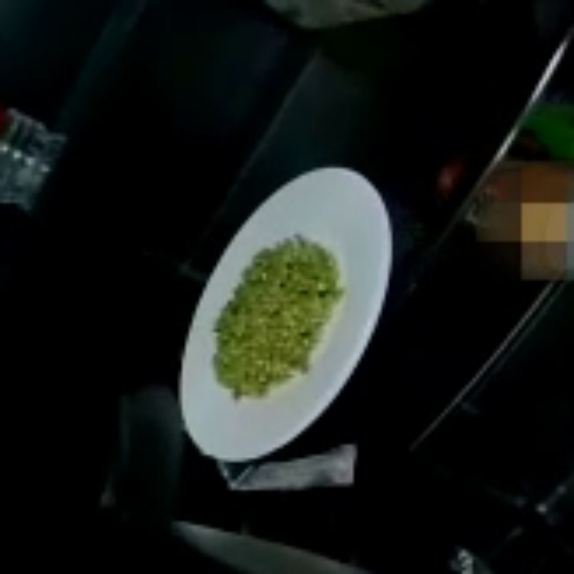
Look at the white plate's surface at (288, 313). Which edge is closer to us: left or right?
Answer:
The right edge
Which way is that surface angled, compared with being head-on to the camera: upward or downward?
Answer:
Upward
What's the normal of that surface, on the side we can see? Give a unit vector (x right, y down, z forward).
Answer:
[-0.74, -0.40, -0.54]
